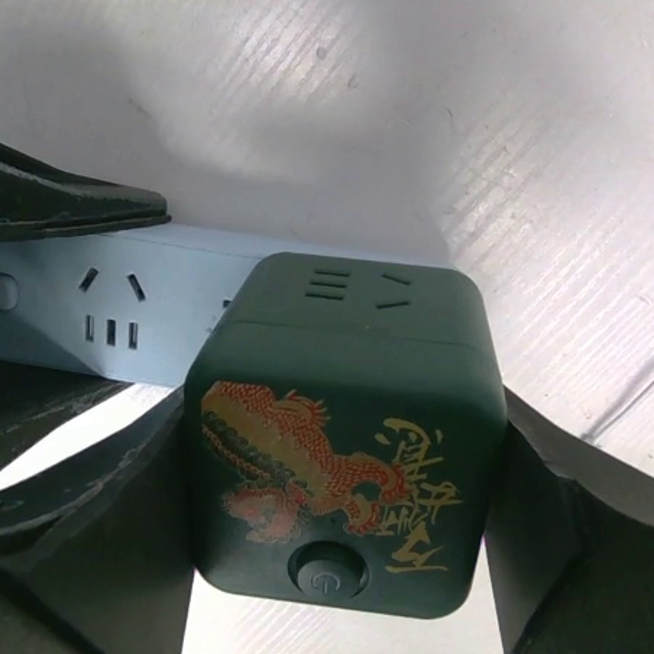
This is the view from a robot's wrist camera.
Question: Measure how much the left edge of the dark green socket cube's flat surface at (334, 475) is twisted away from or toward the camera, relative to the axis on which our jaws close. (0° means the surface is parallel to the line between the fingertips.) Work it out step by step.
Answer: Normal (right, down, forward): (-0.08, 0.40, -0.91)
Line between the fingertips: (1.00, 0.00, -0.04)
Result: away by 3 degrees

